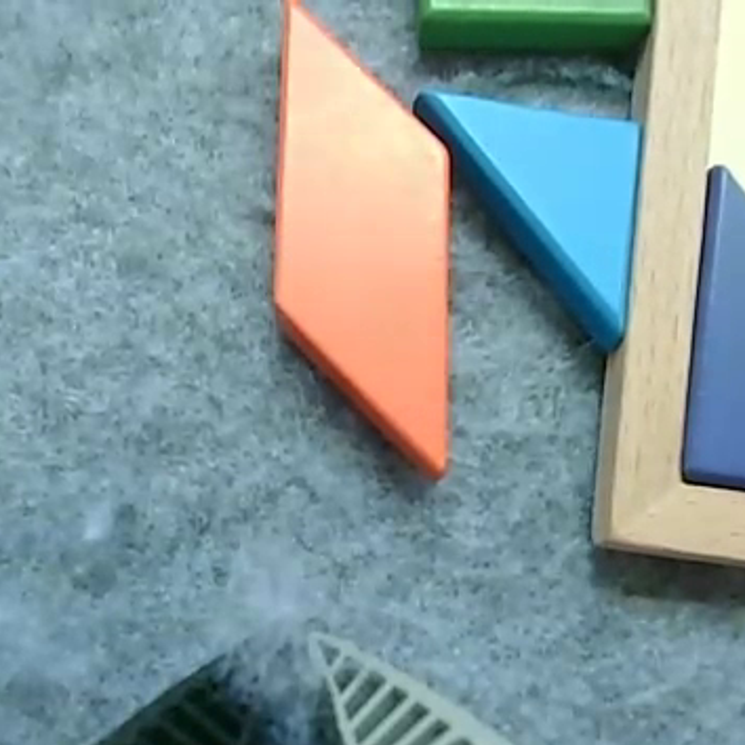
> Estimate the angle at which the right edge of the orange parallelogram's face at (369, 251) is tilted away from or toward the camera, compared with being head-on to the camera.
away by 3°
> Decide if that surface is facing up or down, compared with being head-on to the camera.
up
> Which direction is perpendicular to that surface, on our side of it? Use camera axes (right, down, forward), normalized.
[0.05, -0.28, -0.96]
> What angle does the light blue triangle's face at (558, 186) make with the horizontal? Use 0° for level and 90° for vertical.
2°
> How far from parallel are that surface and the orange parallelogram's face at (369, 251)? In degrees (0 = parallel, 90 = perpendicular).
1°
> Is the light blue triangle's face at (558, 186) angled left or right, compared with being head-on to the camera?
right
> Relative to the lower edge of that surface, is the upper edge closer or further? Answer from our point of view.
further
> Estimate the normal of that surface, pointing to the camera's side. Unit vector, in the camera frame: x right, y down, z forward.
[0.07, -0.29, -0.96]
